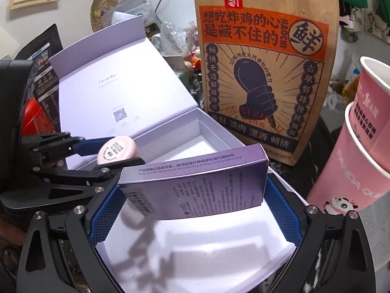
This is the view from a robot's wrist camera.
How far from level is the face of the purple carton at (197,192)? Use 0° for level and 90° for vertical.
81°
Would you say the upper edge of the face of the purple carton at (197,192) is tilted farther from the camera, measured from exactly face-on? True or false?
false
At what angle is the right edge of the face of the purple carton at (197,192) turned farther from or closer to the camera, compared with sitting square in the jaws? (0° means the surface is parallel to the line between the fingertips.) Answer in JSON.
{"direction": "farther", "degrees": 2}
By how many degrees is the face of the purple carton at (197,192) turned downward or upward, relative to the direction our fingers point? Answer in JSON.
{"direction": "down", "degrees": 17}
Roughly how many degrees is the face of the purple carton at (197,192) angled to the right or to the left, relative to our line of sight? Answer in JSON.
{"direction": "right", "degrees": 4}
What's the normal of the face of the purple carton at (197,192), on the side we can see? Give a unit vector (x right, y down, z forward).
(0.03, 0.63, -0.78)
